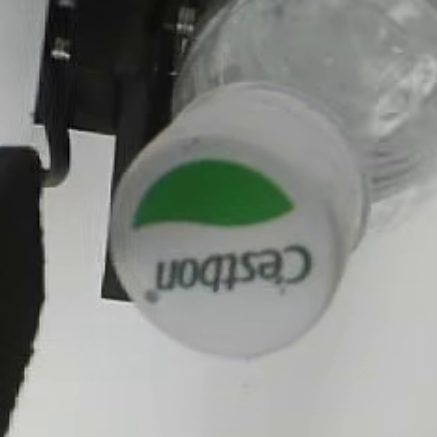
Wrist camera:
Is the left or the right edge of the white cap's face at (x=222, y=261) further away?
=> Left.
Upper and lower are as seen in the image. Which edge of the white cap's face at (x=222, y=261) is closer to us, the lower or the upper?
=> Upper.
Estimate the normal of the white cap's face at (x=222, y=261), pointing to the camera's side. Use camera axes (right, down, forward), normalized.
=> x=-0.26, y=0.39, z=-0.89
